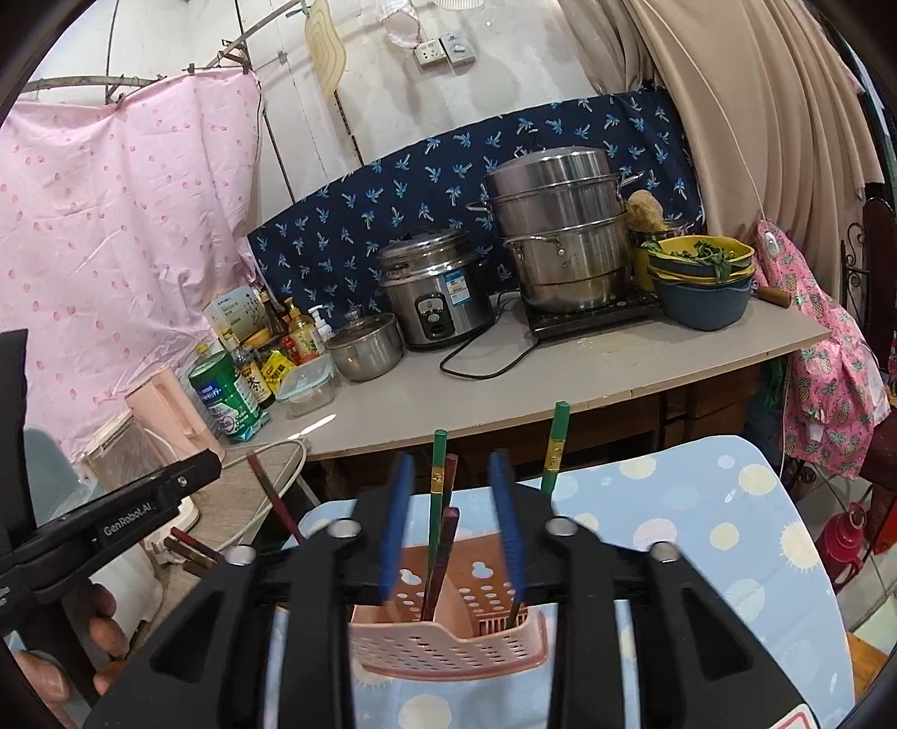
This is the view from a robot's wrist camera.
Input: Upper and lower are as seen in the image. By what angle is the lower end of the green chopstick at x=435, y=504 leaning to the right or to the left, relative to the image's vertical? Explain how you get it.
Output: Ends: lower x=431, y=579; upper x=441, y=429
Result: Left by 4°.
